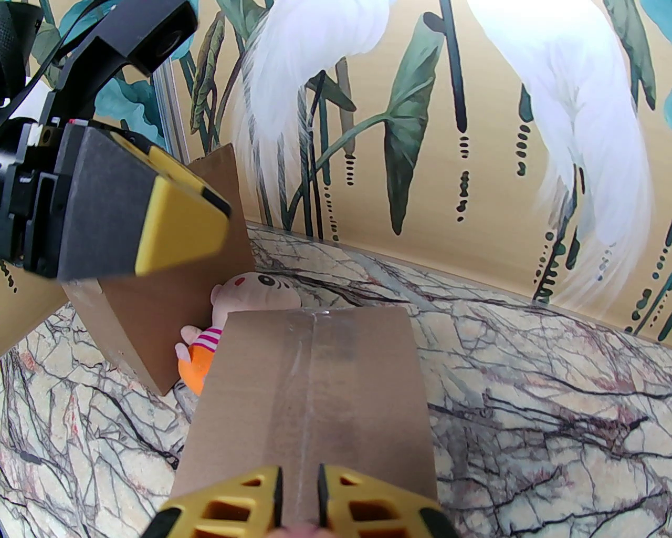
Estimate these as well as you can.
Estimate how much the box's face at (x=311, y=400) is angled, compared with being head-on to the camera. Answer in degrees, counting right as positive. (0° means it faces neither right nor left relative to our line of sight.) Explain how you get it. Normal (right, down, forward): (-0.06, -0.81, -0.58)
Result: -7
